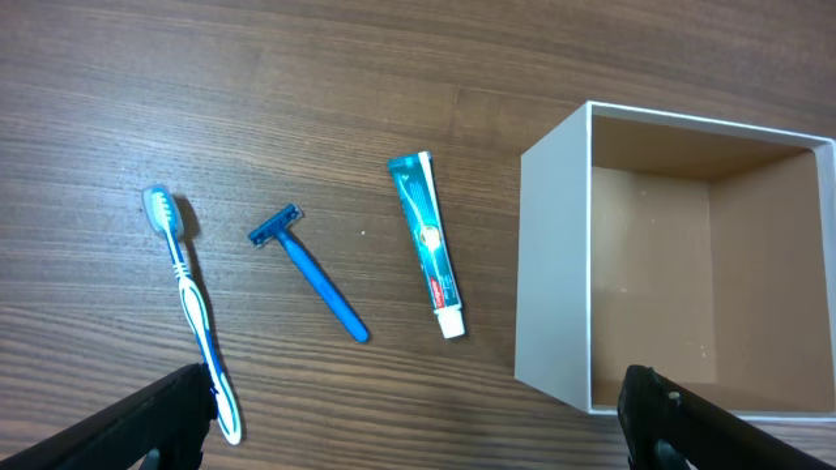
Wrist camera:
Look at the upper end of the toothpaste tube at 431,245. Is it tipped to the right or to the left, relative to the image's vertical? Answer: Left.
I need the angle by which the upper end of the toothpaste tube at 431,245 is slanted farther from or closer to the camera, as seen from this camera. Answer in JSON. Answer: {"direction": "farther", "degrees": 10}
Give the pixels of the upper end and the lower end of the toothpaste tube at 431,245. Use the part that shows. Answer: 407,155 and 455,336
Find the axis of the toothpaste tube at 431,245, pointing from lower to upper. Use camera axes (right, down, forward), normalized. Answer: (-0.25, -0.95, 0.20)
